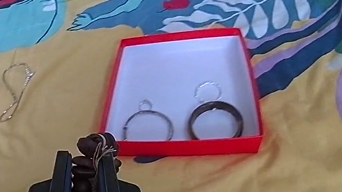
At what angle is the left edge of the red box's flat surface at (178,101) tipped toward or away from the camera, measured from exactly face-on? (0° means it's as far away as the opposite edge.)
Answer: Away from the camera by 7 degrees
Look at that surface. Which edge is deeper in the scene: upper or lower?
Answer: The upper edge
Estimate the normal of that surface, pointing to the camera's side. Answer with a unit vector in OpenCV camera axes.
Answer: x=-0.12, y=-0.65, z=-0.75
